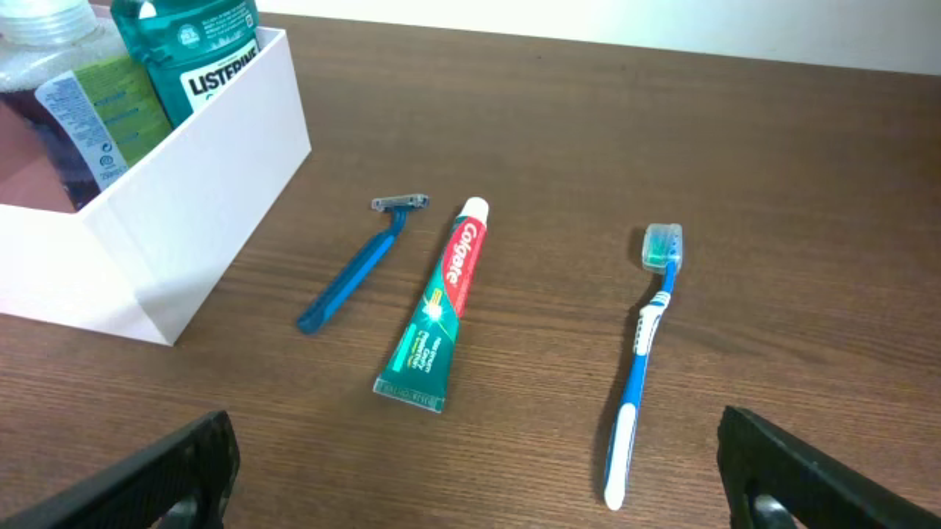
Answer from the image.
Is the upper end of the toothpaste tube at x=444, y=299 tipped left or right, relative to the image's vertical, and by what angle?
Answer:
Right by 21 degrees.
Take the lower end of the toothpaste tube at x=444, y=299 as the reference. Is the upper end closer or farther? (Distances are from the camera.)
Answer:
Farther.
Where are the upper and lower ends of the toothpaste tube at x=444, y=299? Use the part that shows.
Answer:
x=482, y=199 and x=405, y=403
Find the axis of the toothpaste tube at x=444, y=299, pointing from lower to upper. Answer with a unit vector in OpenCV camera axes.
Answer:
(0.26, -0.75, 0.61)
